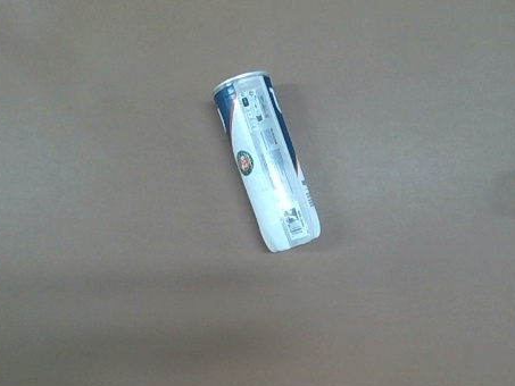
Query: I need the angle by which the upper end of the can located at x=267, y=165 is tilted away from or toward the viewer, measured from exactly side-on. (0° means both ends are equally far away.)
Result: 7° away from the viewer
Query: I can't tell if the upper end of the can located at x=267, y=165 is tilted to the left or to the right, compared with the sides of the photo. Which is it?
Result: to the left
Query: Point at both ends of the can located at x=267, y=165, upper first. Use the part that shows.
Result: x=234, y=77 and x=298, y=245
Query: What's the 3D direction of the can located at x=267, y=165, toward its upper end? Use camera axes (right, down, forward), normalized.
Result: (-0.36, -0.93, 0.08)
